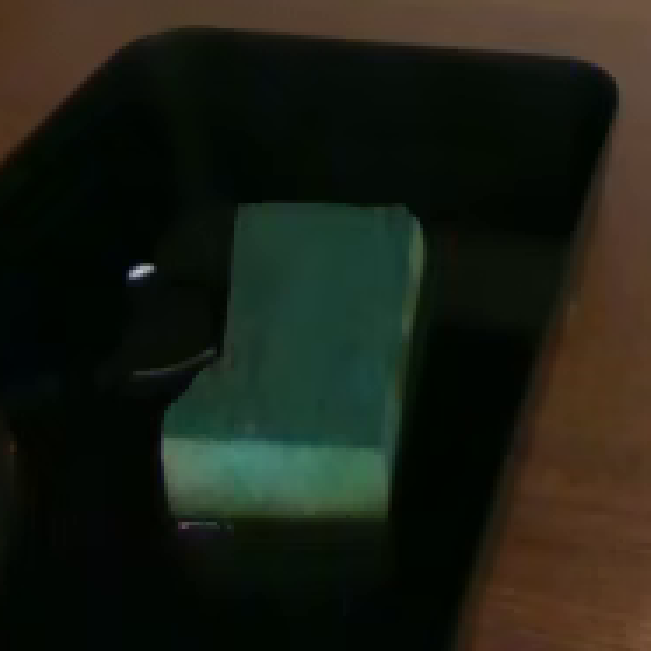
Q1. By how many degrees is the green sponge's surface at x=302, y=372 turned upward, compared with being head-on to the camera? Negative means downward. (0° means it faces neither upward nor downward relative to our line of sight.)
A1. 44

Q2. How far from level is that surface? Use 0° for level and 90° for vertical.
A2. 6 degrees

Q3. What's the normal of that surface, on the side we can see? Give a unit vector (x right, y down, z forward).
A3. (-0.06, -0.72, -0.69)

